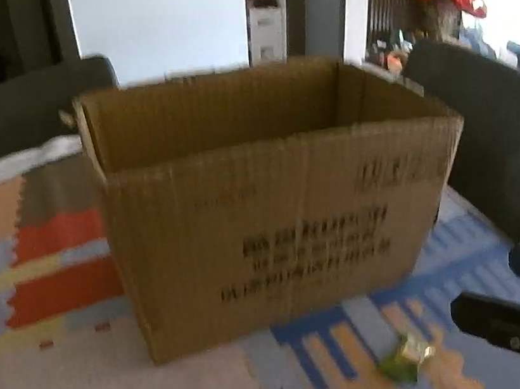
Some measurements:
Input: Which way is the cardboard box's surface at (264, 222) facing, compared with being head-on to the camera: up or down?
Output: down
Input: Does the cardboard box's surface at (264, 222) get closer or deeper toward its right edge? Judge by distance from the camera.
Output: deeper
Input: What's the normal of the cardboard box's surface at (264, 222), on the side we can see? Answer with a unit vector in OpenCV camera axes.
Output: x=0.41, y=0.52, z=-0.75
